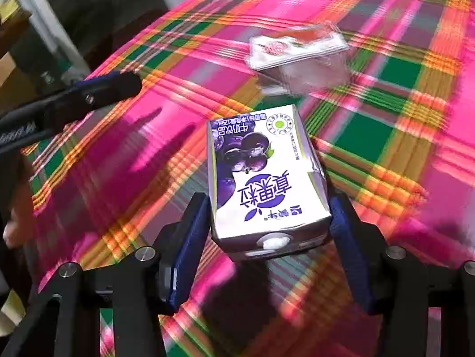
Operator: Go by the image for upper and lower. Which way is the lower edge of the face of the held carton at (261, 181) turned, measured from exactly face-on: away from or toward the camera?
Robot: toward the camera
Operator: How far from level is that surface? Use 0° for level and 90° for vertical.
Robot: 11 degrees
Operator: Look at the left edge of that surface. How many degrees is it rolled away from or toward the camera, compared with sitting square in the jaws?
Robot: away from the camera by 4 degrees
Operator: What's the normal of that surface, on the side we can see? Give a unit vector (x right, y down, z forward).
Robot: [-0.16, -0.54, -0.83]
